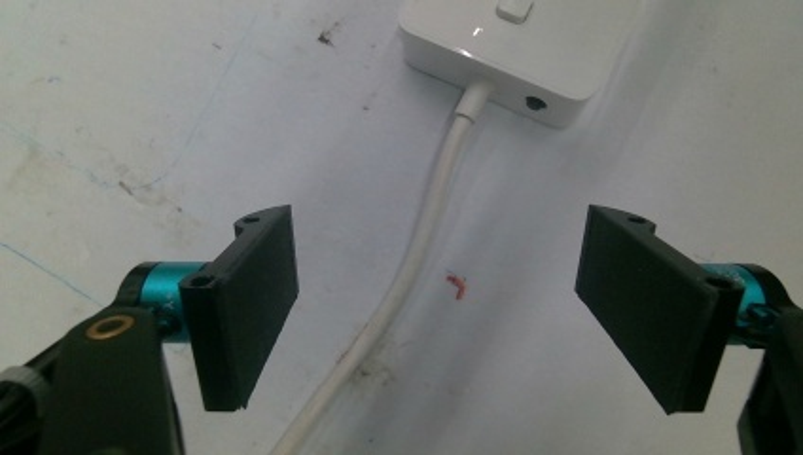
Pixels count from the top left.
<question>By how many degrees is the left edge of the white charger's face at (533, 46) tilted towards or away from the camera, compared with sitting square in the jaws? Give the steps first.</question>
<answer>Normal (right, down, forward): (-0.13, -0.13, -0.98)
Line between the fingertips: (1.00, 0.00, 0.00)
Result: away by 7 degrees</answer>
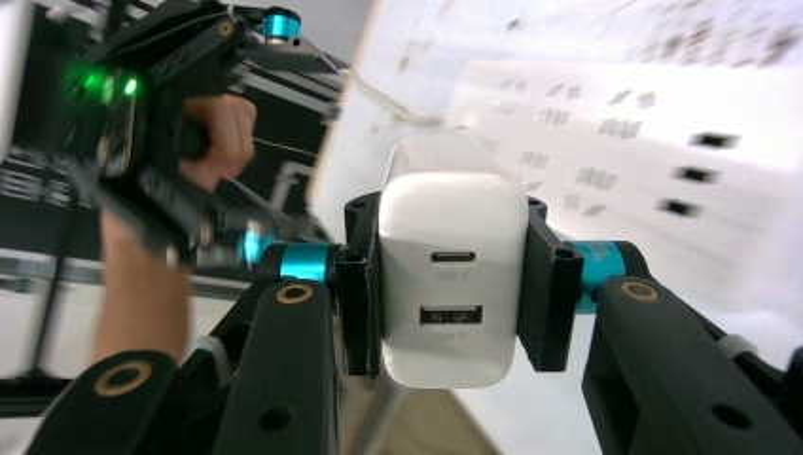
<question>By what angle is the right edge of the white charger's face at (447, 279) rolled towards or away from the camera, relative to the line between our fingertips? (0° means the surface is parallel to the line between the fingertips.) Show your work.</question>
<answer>Normal (right, down, forward): (-0.02, 0.27, -0.96)
Line between the fingertips: (1.00, 0.01, 0.01)
Result: towards by 2 degrees</answer>
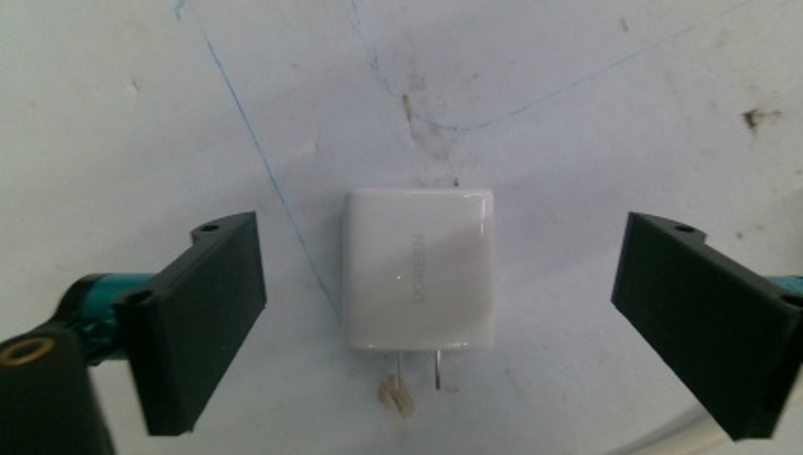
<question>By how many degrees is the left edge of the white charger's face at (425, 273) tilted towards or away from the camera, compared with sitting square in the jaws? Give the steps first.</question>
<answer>Normal (right, down, forward): (-0.03, -0.07, -1.00)
Line between the fingertips: (1.00, 0.00, 0.00)
Result: away by 2 degrees</answer>
